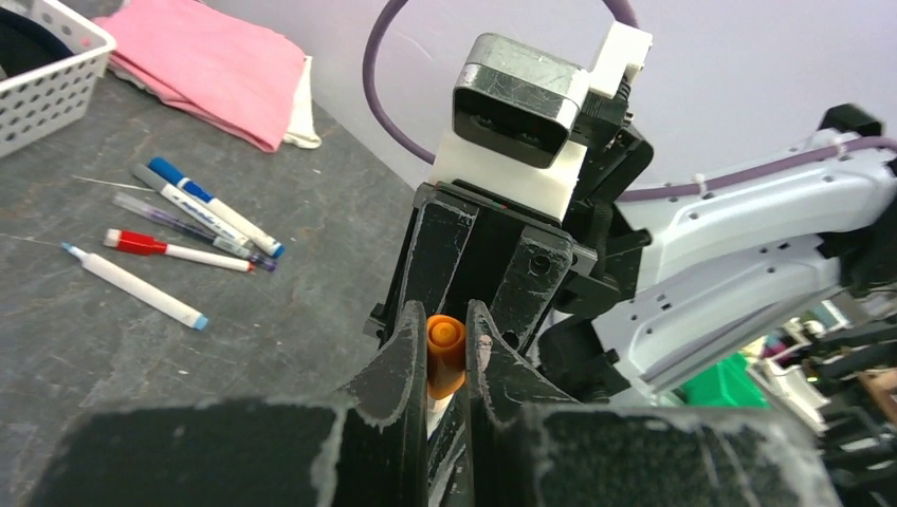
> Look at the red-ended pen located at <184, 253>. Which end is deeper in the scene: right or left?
The right end
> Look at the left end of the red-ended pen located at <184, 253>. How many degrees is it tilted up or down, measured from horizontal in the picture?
Up by 12 degrees
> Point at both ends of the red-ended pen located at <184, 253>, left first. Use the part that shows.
<105, 236> and <253, 268>
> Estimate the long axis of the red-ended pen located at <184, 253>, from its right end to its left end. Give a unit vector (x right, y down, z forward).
[-0.72, -0.23, -0.65]
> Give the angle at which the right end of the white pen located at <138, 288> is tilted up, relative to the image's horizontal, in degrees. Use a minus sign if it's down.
-29
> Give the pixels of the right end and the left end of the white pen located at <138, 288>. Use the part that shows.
<205, 326> and <61, 245>
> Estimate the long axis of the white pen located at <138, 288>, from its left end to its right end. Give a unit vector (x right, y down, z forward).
[0.79, 0.56, 0.24]
